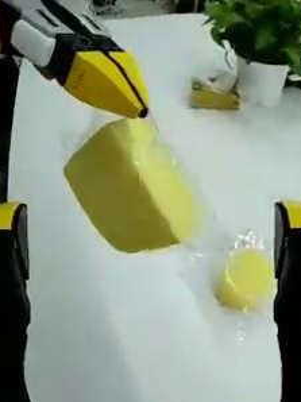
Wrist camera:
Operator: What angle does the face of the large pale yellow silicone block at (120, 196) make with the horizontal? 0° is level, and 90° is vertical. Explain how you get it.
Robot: Normal (right, down, forward): [-0.53, 0.40, -0.75]
Up: [0.00, -0.67, -0.74]
Result: 73 degrees
